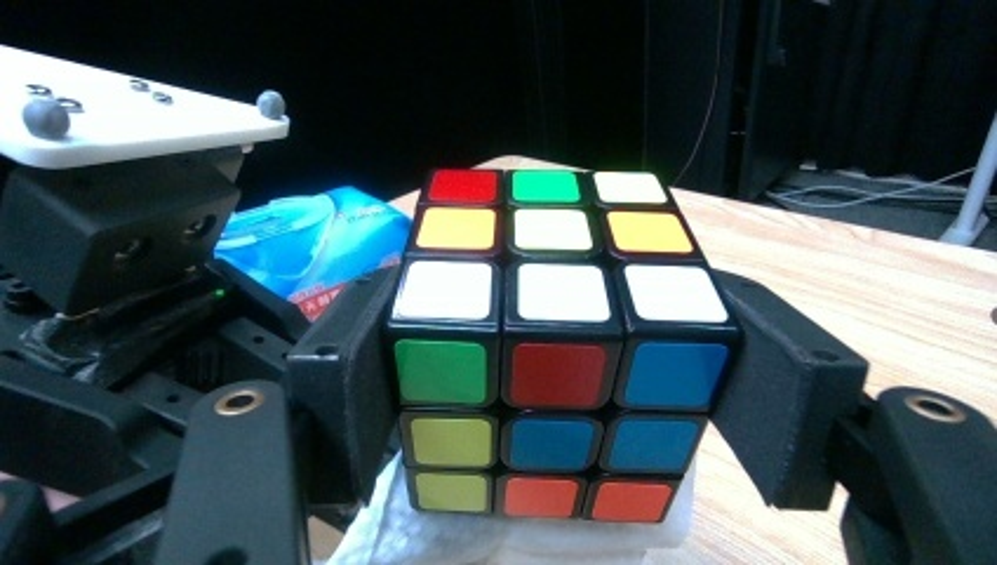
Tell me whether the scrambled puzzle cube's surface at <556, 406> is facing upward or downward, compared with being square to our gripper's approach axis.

down

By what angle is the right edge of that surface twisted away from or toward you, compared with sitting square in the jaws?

1° toward

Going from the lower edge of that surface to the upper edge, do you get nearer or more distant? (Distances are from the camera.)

nearer

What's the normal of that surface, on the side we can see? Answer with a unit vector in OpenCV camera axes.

[-0.01, 0.60, -0.80]

